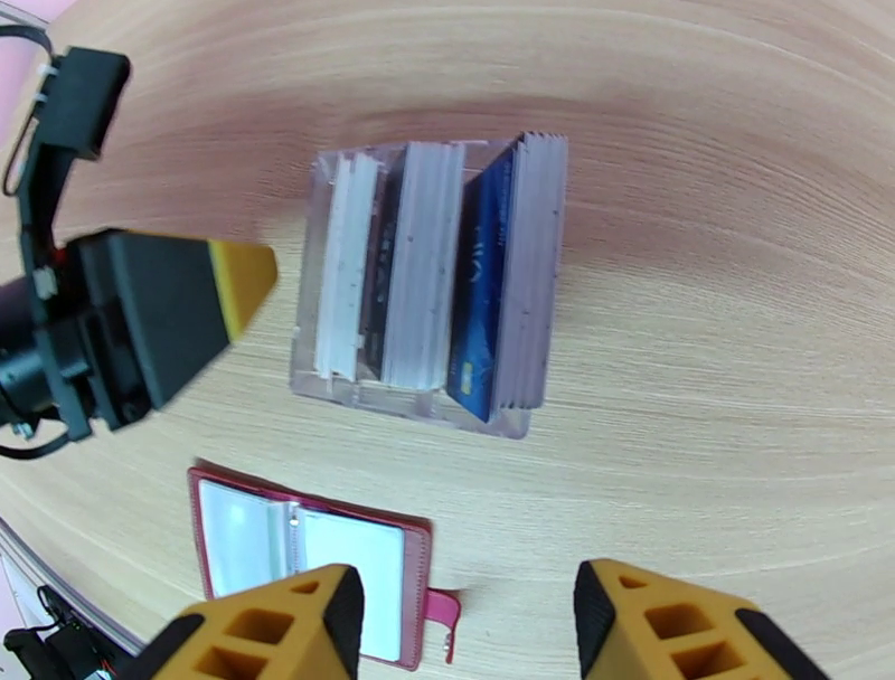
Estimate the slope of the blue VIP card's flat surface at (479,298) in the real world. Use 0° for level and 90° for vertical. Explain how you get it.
Normal (right, down, forward): [-0.91, -0.08, -0.40]
Up: [-0.19, 0.04, -0.98]
Result: 56°
